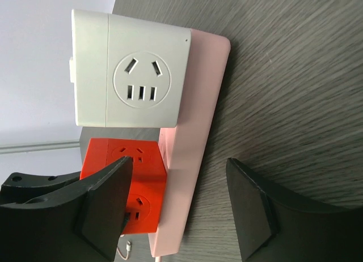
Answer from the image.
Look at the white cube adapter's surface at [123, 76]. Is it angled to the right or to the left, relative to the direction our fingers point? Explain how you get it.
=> Normal (right, down, forward): (0.19, 0.43, -0.88)
Fingers: (0.01, -0.75, 0.66)
Result: right
